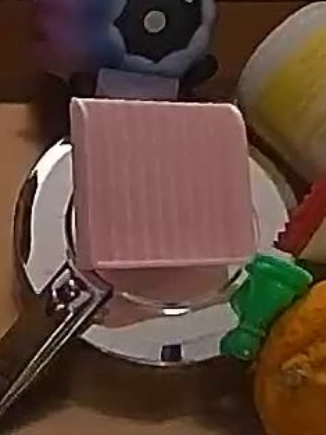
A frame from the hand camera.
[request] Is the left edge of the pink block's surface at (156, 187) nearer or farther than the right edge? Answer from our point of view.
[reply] nearer
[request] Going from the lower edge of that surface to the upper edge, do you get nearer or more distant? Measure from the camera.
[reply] more distant
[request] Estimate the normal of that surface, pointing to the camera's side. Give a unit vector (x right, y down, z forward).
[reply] x=0.41, y=-0.20, z=-0.89
